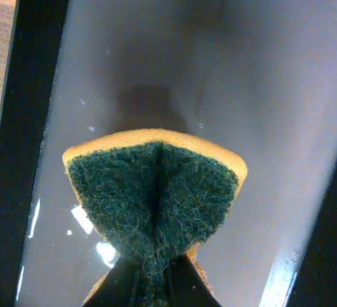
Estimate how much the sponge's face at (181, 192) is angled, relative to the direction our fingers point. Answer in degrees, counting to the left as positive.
3
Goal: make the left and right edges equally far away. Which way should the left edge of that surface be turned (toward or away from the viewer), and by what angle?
turn it 3 degrees away from the viewer
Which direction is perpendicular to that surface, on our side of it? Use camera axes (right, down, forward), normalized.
(0.01, -0.15, -0.99)
